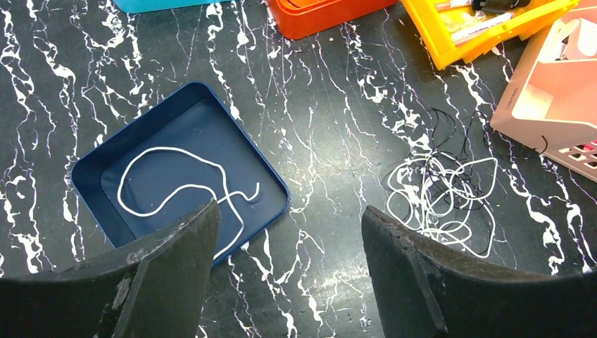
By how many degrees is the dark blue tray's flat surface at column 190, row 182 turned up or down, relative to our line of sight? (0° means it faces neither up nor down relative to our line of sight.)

Up by 6 degrees.

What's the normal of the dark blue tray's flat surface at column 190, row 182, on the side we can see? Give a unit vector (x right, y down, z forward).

(0.03, -0.15, -0.99)

